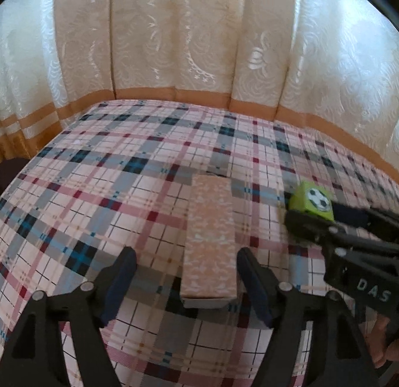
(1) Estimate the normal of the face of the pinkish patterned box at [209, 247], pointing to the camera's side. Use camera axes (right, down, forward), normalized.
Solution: (0.04, -0.64, -0.77)
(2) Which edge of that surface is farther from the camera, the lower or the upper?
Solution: The upper edge
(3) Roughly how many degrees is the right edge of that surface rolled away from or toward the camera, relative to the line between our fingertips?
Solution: Toward the camera by 2 degrees
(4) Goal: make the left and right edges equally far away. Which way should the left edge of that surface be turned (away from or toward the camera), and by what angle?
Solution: Turn it away from the camera by 6 degrees
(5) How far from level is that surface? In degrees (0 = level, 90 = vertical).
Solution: 4 degrees
